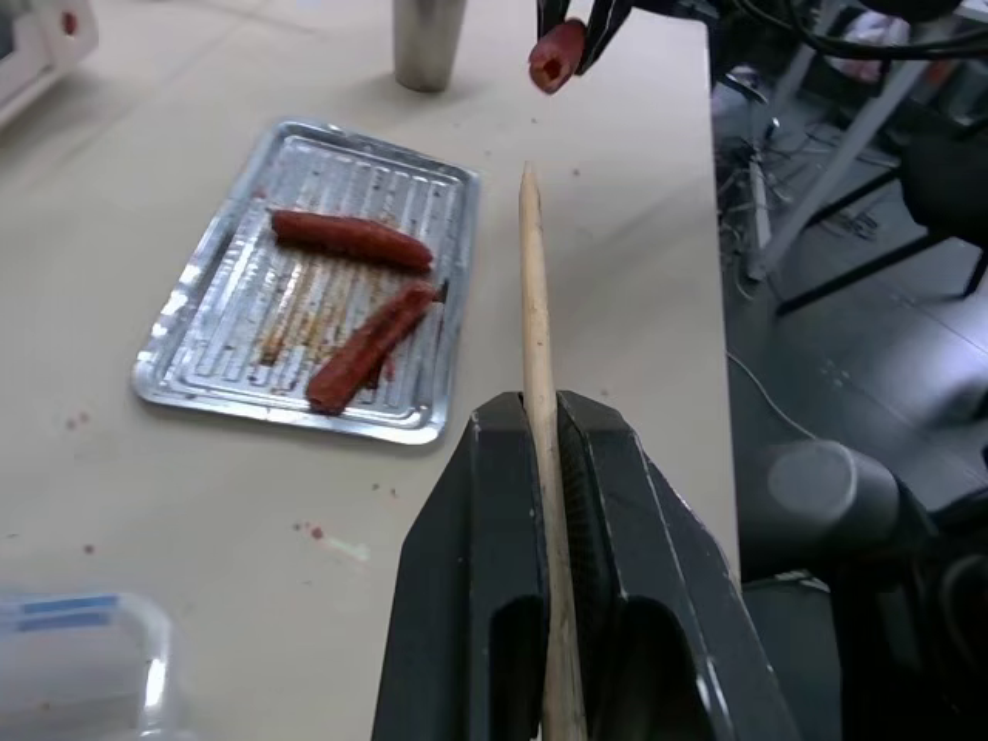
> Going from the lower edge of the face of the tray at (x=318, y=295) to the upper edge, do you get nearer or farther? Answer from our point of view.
Farther.
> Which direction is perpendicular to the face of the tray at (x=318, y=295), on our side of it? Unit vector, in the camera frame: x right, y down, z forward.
(0.18, -0.63, -0.75)
